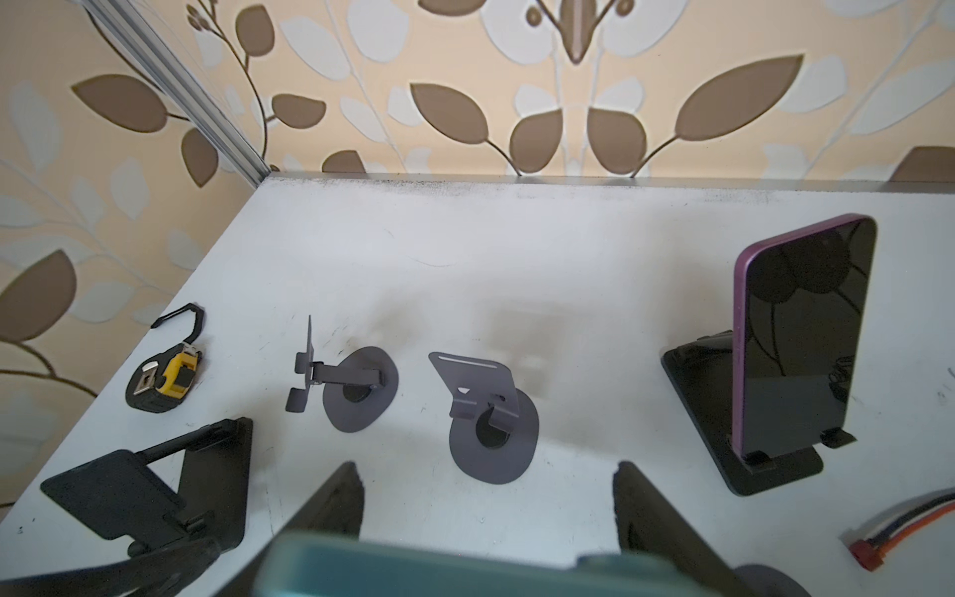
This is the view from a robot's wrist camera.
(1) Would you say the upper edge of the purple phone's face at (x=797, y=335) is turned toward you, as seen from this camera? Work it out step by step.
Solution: Normal (right, down, forward): x=0.07, y=0.40, z=-0.91
Result: yes
